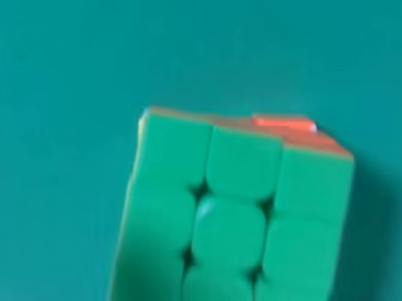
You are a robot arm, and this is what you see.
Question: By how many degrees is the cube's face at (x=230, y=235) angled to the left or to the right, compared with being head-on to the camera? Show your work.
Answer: Normal (right, down, forward): x=0.00, y=0.14, z=-0.99
Result: right by 2 degrees

